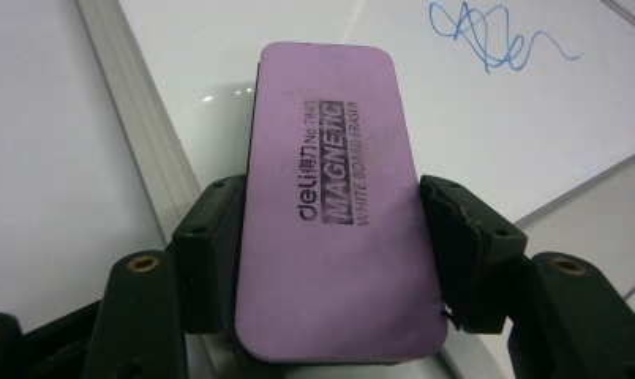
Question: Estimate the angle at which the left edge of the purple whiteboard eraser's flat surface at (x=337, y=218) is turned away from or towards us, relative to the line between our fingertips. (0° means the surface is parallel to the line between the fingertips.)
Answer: Towards by 5 deg.

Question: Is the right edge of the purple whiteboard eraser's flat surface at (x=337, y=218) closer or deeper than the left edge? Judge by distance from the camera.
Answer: Deeper.

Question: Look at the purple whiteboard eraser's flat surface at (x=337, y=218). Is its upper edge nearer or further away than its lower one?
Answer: Further away.

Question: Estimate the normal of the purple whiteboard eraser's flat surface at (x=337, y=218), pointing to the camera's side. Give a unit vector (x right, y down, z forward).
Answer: (0.14, -0.47, -0.87)

